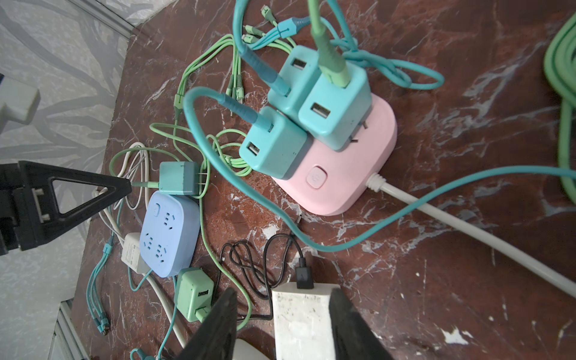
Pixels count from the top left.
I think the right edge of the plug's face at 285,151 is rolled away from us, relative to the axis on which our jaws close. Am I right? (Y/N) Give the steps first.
Normal (right, down, forward): (0.66, 0.56, -0.50)
Line between the fingertips: (1.00, 0.00, 0.05)
Result: Y
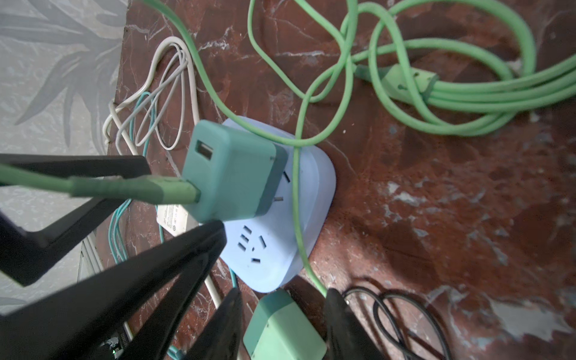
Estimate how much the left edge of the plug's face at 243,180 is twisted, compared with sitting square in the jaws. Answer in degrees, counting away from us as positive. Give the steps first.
Normal (right, down, forward): (0.74, 0.42, -0.53)
Line between the fingertips: (1.00, 0.00, 0.05)
Result: -45
